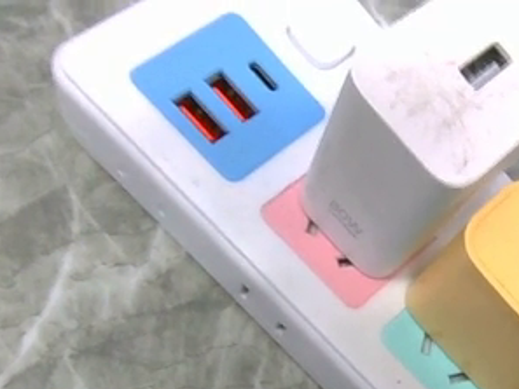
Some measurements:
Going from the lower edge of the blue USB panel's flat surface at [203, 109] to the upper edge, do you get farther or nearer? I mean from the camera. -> Farther
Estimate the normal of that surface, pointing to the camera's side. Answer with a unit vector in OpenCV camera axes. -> [0.12, -0.41, -0.90]
